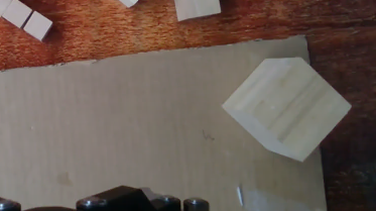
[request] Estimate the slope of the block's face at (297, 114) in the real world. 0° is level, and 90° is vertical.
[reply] 6 deg
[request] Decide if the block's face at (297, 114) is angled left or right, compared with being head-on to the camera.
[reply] Right
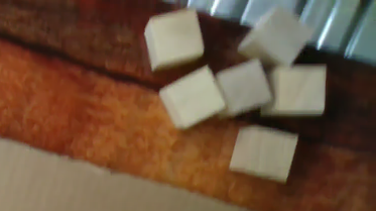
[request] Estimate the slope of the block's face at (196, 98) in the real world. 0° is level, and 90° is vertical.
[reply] 7 deg
